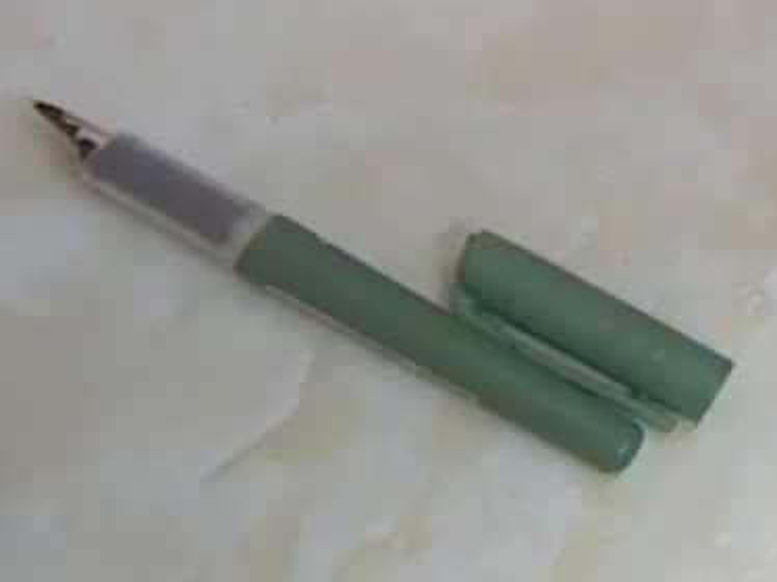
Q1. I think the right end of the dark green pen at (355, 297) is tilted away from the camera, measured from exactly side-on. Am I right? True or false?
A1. false

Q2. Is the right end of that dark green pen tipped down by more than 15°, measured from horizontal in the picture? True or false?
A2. true

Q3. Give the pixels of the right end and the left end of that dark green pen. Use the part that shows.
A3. (634, 455) and (28, 112)

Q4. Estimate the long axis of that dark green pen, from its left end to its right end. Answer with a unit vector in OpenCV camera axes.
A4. x=0.81, y=0.55, z=-0.19

